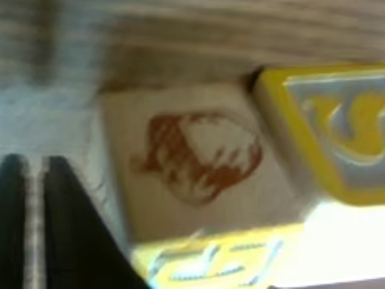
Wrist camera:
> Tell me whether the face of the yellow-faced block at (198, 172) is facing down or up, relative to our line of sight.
Up.
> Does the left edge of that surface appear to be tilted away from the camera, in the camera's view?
Nope.
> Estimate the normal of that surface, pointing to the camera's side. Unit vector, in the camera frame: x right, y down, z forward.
(0.21, -0.53, -0.82)
